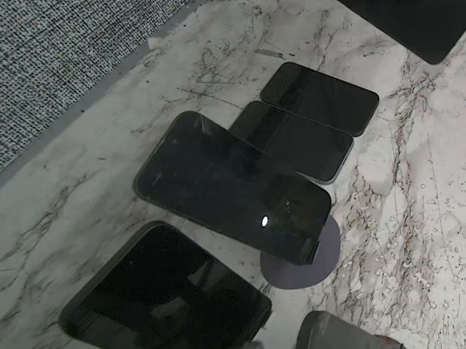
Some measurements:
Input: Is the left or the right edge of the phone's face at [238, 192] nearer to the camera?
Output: left
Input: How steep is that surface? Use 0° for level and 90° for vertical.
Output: 46°
